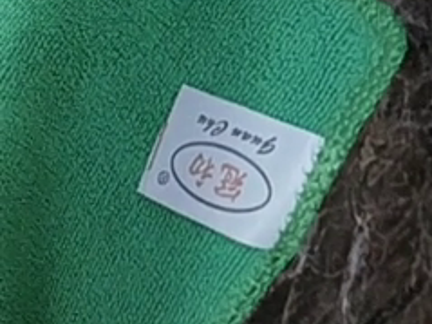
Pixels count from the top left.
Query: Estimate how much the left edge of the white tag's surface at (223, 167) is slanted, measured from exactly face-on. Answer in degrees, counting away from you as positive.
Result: 28
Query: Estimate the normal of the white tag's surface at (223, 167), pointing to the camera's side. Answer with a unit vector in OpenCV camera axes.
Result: (-0.48, -0.21, -0.85)
